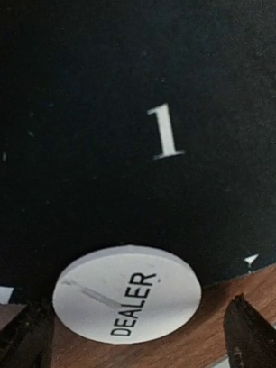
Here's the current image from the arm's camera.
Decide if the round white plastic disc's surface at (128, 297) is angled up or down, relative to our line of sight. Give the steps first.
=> Normal (right, down, forward): x=0.08, y=0.42, z=-0.90
Result: Down.
